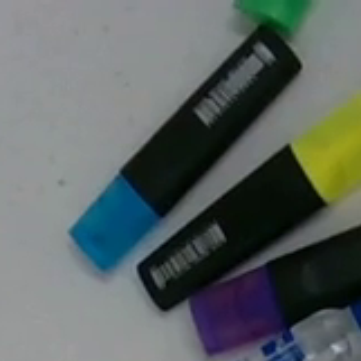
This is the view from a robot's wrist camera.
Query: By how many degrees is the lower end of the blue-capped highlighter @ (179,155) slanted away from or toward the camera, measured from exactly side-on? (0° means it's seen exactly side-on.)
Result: away by 3°
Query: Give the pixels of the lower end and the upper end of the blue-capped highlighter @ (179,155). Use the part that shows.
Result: (85,255) and (285,41)
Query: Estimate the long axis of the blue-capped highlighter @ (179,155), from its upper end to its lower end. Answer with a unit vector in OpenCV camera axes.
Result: (-0.70, 0.71, 0.07)
